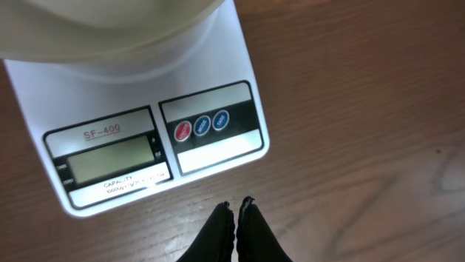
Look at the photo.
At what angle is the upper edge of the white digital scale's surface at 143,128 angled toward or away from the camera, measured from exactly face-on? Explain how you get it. Normal (right, down, forward): (0.25, 0.10, -0.96)
Result: toward the camera by 5 deg
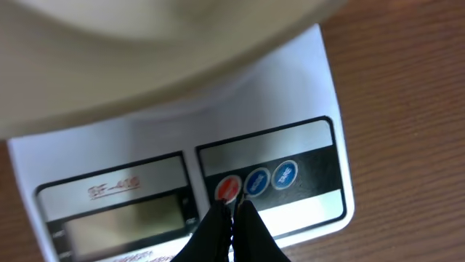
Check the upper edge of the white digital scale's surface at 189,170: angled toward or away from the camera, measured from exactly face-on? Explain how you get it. Normal (right, down, forward): (0.11, 0.09, -0.99)
Result: toward the camera
